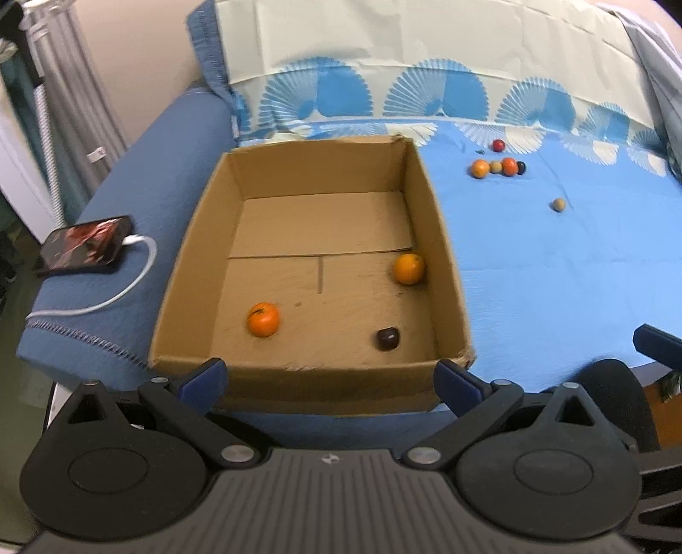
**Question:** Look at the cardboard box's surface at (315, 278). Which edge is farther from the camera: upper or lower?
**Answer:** The upper edge

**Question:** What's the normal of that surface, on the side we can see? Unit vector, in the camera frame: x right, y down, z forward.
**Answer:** [-0.06, -0.59, -0.81]

